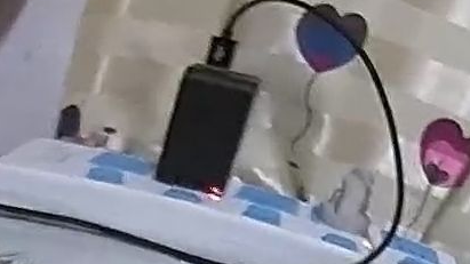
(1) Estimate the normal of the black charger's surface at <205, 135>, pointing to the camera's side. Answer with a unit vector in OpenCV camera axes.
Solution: (-0.03, 0.20, -0.98)
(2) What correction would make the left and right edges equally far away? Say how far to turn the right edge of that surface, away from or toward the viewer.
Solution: turn it away from the viewer by 4°
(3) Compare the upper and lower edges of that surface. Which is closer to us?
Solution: the upper edge
